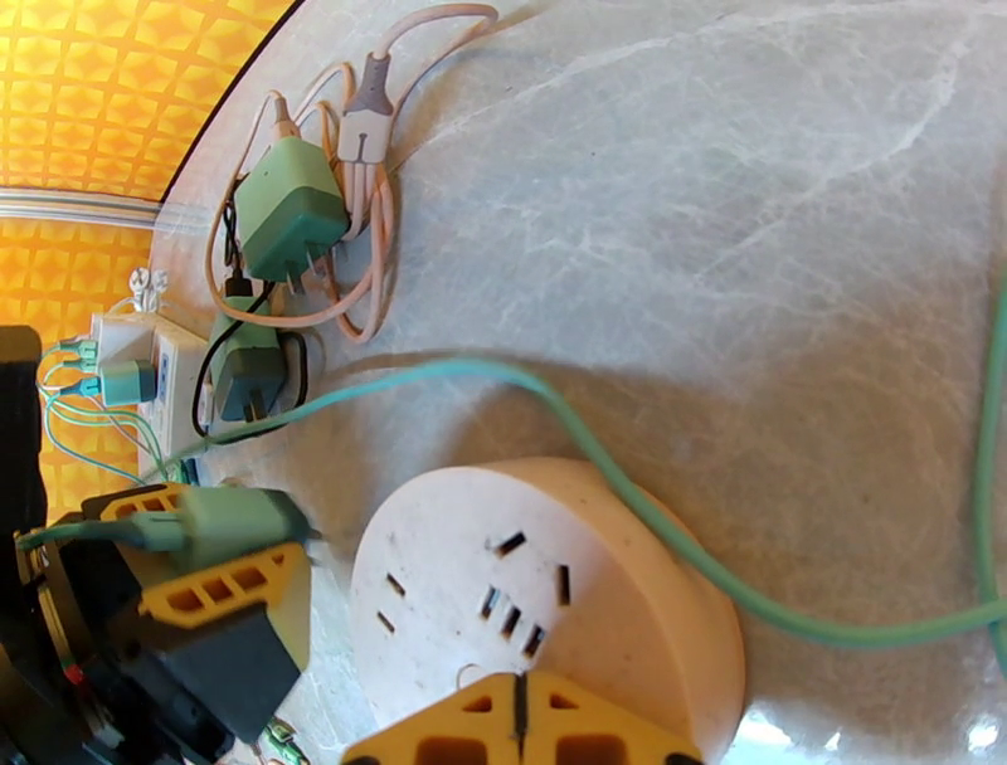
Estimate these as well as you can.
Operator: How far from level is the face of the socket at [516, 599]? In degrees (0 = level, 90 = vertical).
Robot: 0°
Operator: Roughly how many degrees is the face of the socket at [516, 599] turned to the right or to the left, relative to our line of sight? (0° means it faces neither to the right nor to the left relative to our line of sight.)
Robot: Left by 42°
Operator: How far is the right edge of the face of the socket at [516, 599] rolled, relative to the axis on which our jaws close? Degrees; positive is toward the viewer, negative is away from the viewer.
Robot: 40
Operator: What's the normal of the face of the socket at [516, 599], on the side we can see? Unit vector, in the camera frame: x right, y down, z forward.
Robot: x=-0.66, y=-0.06, z=-0.75
